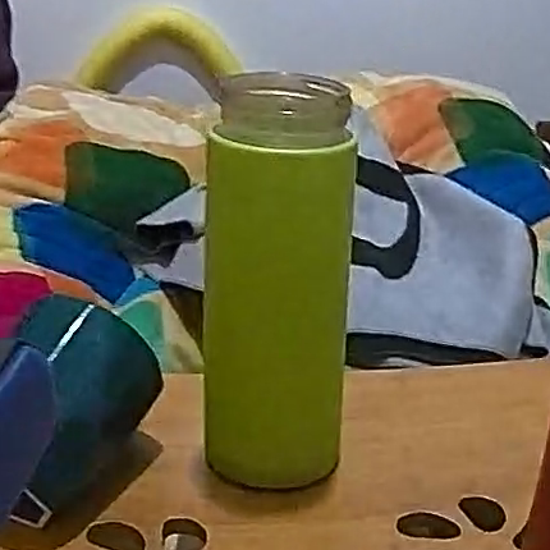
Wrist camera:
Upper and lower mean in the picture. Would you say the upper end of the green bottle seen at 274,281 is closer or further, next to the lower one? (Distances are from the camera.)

closer

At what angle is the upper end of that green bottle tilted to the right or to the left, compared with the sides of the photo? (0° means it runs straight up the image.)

2 degrees to the right

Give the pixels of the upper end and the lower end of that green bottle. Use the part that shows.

284,73 and 270,488

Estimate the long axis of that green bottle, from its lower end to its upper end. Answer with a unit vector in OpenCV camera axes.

[0.04, -0.91, -0.41]

